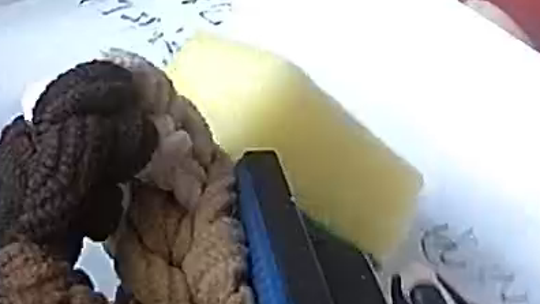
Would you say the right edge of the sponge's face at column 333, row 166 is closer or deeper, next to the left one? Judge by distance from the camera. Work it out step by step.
Normal (right, down, forward): [0.62, 0.07, -0.78]
Result: Deeper.
